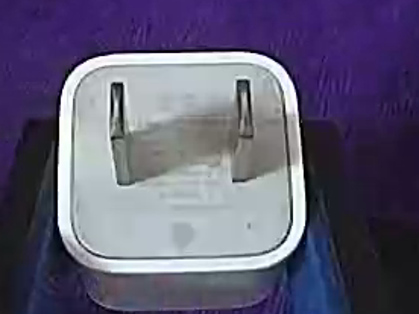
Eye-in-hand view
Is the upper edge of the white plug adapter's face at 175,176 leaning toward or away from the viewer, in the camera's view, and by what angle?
18 degrees away from the viewer
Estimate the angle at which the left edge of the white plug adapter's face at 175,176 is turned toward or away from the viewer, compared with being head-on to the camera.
3 degrees away from the viewer
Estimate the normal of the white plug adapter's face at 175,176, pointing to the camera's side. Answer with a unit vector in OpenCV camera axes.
(-0.03, -0.33, -0.94)
